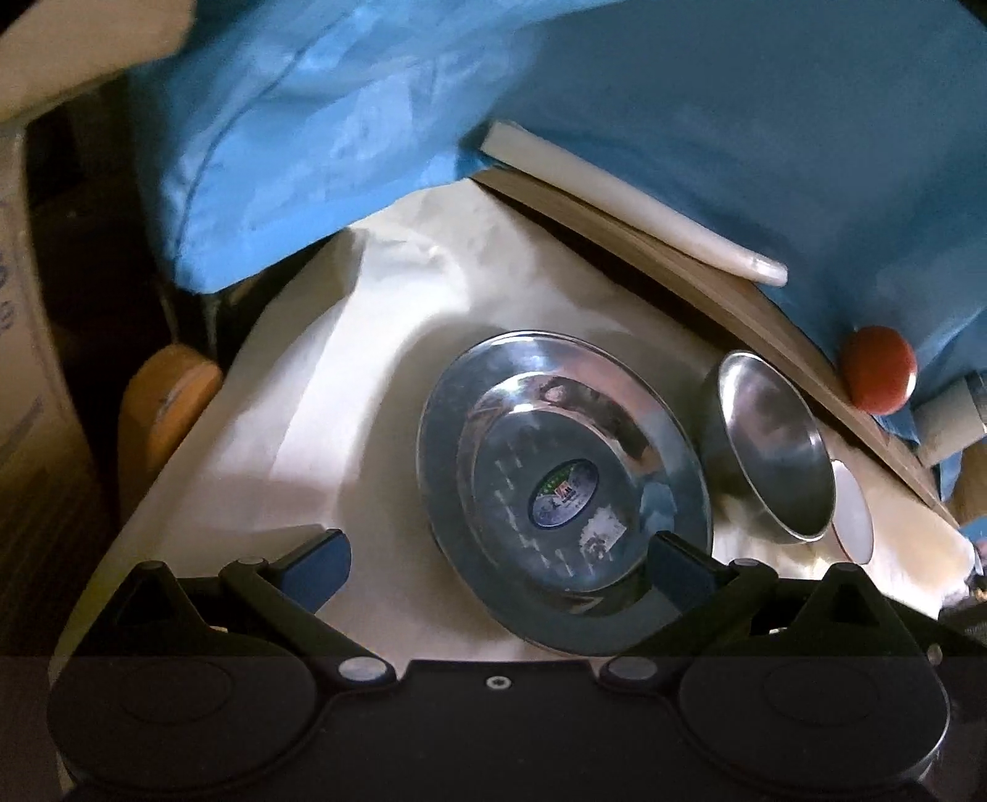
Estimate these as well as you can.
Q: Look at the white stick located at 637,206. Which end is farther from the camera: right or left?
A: the right end
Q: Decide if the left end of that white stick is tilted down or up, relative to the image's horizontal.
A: up
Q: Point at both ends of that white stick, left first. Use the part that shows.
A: 483,140 and 780,292
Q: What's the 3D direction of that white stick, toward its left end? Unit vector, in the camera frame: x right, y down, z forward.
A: (-0.92, -0.24, -0.29)
